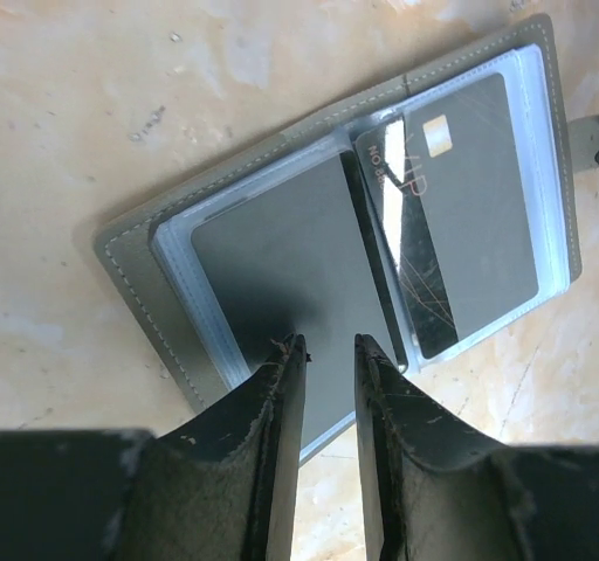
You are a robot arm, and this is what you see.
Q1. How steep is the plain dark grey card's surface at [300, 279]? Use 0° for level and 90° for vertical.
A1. 6°

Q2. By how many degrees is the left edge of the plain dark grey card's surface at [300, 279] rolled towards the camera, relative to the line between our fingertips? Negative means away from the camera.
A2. 27

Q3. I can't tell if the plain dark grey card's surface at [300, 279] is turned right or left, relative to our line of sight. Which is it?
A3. Right

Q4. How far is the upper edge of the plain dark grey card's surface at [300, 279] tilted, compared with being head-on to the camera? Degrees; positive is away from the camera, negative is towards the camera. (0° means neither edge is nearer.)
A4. -18

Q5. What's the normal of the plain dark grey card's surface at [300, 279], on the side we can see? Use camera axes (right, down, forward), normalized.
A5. (0.41, 0.29, -0.86)

